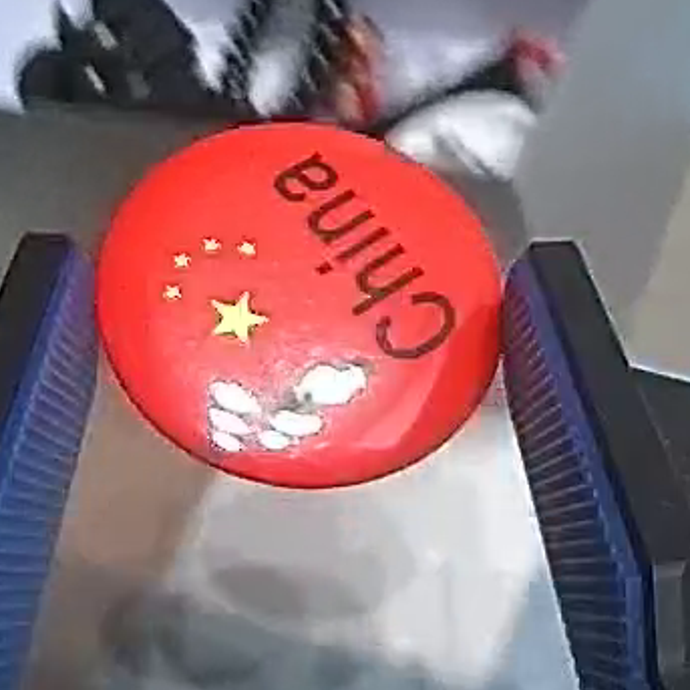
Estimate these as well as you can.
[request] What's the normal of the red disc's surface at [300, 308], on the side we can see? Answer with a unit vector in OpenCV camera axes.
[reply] [0.11, -0.36, -0.93]
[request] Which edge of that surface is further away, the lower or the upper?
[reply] the upper edge
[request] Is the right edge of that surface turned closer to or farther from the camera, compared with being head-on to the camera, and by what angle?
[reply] farther from the camera by 5°
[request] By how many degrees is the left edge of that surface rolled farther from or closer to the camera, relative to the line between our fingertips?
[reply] closer to the camera by 4°
